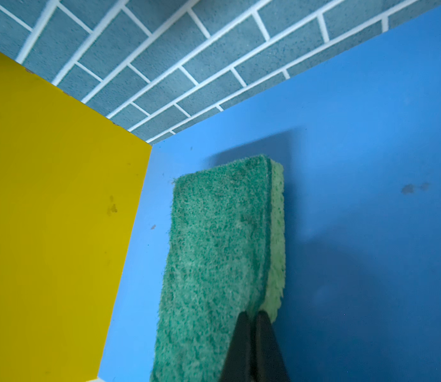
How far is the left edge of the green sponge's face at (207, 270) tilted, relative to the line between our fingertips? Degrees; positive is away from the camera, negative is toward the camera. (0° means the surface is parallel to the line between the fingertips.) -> 33
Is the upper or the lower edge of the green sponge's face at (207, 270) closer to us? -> lower
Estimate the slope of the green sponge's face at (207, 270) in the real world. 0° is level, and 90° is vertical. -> 0 degrees
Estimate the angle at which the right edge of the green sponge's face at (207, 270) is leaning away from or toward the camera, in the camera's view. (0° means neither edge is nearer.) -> 43 degrees toward
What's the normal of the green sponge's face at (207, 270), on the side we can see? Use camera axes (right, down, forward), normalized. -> x=-0.64, y=-0.37, z=-0.68
